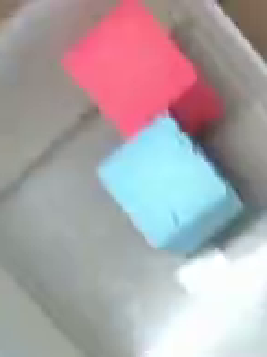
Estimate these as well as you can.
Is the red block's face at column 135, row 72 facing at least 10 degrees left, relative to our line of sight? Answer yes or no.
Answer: yes
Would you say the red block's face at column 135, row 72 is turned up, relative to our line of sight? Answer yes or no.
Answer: yes
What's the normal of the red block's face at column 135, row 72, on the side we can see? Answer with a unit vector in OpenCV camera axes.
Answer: x=-0.33, y=-0.17, z=-0.93
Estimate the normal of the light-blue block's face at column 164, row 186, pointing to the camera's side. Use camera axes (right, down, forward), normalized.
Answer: x=-0.33, y=-0.17, z=-0.93
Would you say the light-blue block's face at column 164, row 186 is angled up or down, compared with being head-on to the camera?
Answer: up
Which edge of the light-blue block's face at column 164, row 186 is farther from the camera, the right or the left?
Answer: left
